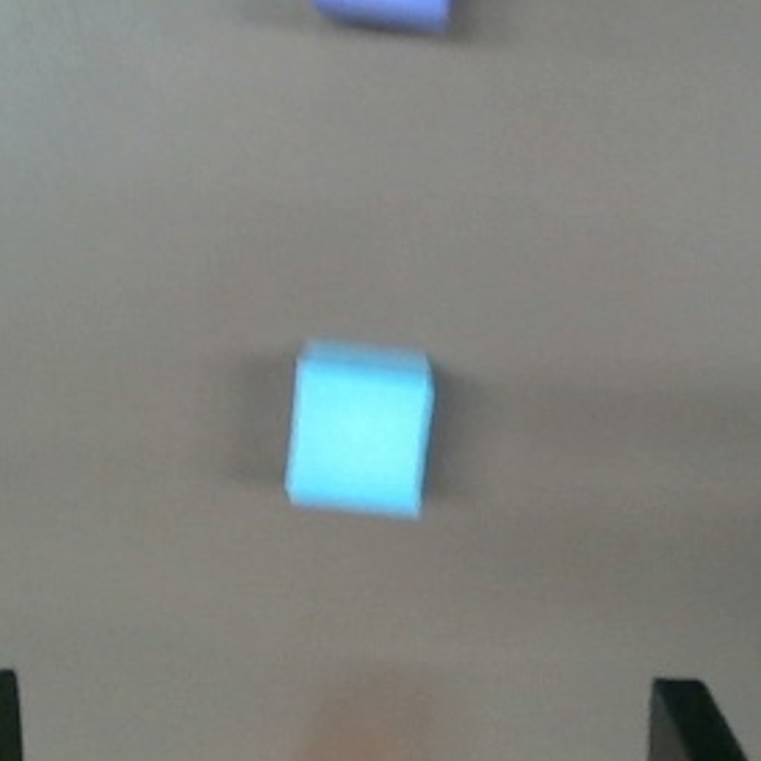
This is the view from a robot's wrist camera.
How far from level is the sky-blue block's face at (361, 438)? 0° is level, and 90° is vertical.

1 deg.

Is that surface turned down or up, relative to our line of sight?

Down.

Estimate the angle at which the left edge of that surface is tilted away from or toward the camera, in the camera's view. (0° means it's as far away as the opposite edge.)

Away by 3 deg.

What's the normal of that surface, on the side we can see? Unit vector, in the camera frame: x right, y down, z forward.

x=-0.03, y=0.18, z=-0.98

